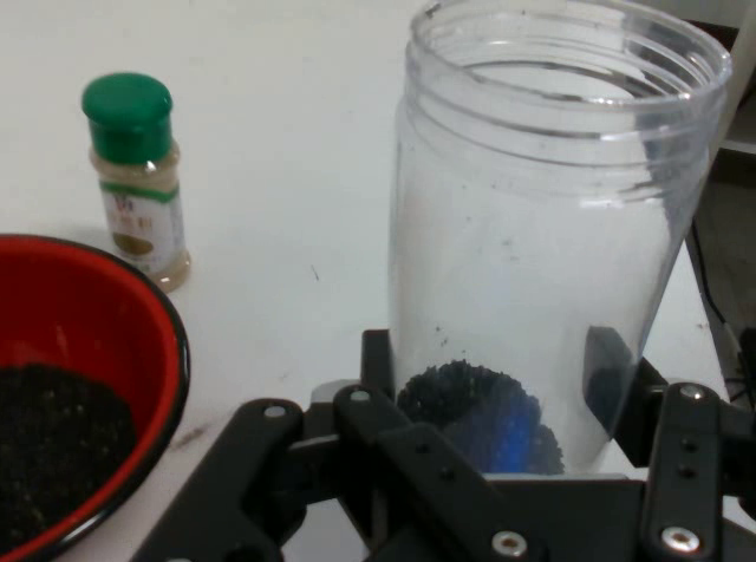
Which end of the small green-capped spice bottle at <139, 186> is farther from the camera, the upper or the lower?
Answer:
the lower end
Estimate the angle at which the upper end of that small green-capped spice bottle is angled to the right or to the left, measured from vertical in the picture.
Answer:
to the left by 12°
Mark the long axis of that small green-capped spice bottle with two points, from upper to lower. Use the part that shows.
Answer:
<115, 74> and <161, 292>
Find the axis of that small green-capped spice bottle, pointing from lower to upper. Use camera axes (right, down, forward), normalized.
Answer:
(0.05, -0.75, -0.66)
